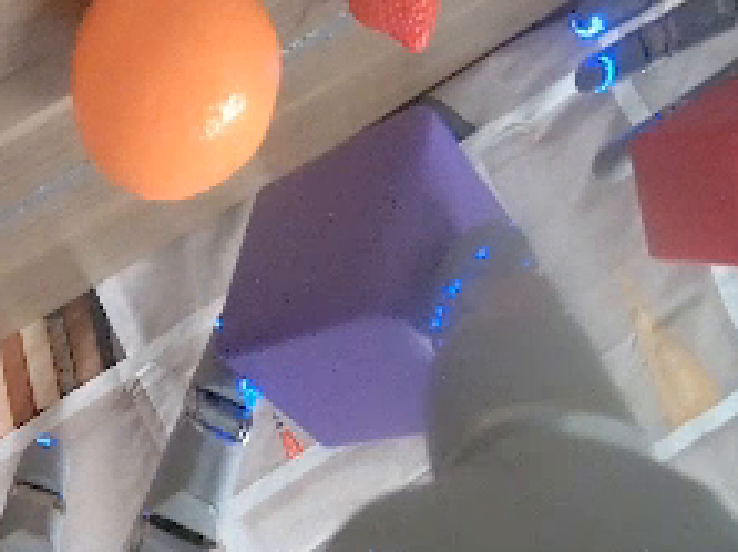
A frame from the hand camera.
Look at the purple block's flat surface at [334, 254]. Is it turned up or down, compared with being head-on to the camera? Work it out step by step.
Normal (right, down, forward): (-0.49, -0.53, -0.69)
Result: Up
